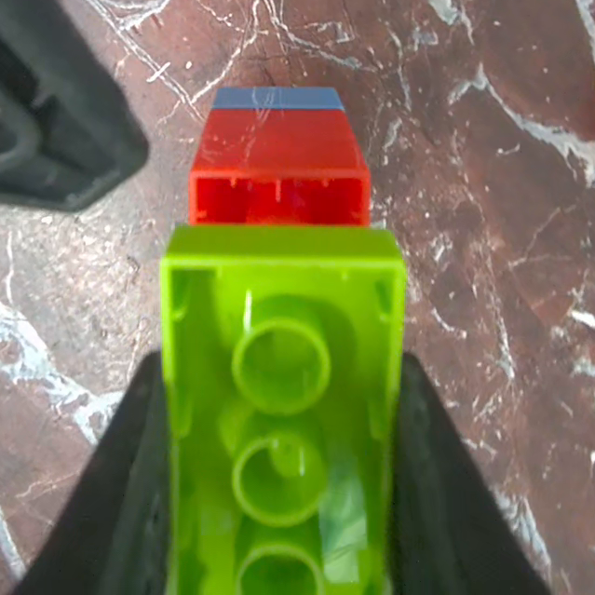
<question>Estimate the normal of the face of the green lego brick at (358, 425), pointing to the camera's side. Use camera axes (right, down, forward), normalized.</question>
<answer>[-0.01, 0.49, -0.87]</answer>
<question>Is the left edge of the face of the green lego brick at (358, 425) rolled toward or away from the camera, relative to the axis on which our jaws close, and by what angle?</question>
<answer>2 degrees away</answer>
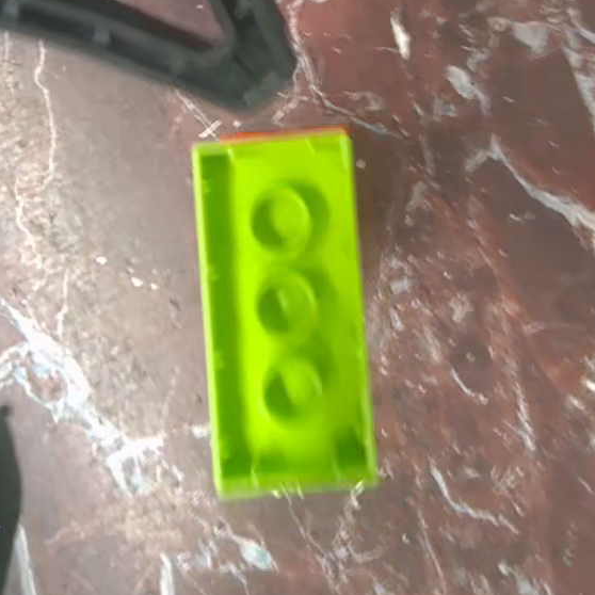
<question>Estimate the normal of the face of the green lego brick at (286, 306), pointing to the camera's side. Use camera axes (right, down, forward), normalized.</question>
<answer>[-0.04, 0.25, -0.97]</answer>
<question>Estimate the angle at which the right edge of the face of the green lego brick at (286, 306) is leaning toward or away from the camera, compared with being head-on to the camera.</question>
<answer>3 degrees toward</answer>
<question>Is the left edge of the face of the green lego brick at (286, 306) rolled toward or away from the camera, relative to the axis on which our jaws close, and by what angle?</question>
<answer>2 degrees toward</answer>
